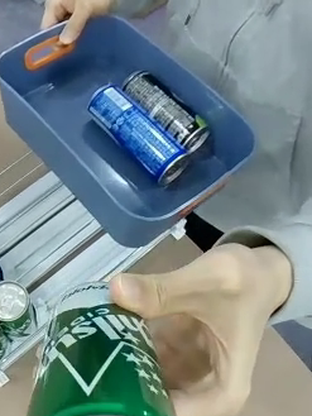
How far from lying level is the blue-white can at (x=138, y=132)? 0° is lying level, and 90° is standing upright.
0 deg.
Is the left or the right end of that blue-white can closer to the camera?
The right end.
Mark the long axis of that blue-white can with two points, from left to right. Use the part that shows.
(x=95, y=93) and (x=181, y=173)
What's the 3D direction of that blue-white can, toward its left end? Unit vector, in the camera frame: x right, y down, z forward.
(-0.66, -0.71, 0.25)
